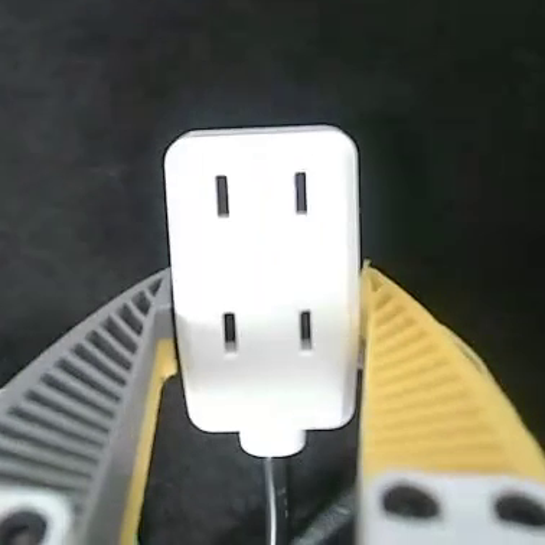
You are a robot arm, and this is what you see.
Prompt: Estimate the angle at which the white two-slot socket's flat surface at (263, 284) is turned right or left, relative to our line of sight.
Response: Left by 4°

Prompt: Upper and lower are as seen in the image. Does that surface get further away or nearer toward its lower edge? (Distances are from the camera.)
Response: Further away

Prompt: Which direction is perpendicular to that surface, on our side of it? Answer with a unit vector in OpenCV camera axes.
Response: x=-0.04, y=0.33, z=-0.94

